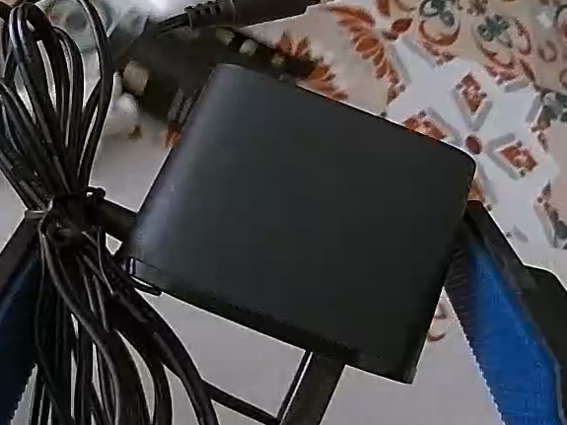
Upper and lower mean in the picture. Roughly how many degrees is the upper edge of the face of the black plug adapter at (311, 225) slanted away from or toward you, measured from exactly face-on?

13 deg away

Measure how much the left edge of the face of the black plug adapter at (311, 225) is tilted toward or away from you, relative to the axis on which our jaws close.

4 deg toward

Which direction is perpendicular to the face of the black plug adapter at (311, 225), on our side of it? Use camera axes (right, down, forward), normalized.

[0.11, -0.24, -0.96]

